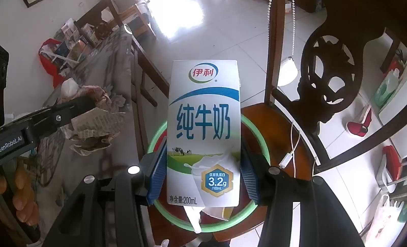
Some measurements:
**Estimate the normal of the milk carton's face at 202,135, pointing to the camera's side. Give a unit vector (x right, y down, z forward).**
[-0.06, -0.09, -0.99]

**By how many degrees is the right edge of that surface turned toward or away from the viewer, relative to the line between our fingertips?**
Toward the viewer by 3 deg

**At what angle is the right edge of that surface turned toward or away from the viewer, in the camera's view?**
Toward the viewer by 4 deg

